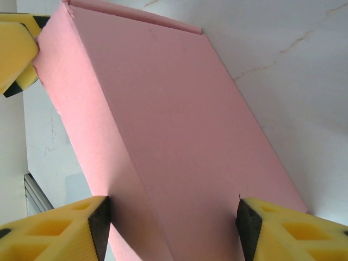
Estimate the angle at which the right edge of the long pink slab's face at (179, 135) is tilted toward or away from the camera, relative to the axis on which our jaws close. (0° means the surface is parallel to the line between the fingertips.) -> away by 35 deg
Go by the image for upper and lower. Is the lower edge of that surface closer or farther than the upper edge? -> closer
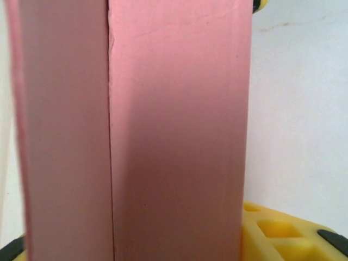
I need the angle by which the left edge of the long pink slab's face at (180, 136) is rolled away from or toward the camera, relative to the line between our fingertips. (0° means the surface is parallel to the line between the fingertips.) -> toward by 1 deg
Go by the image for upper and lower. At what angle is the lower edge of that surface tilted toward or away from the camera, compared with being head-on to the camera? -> away by 7 deg
